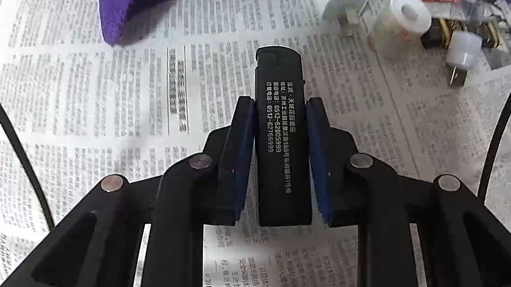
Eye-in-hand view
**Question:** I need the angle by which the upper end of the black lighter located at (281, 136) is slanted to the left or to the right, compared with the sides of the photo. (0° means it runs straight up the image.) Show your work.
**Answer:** Ends: upper (277, 46); lower (285, 226)
Result: 3 degrees left

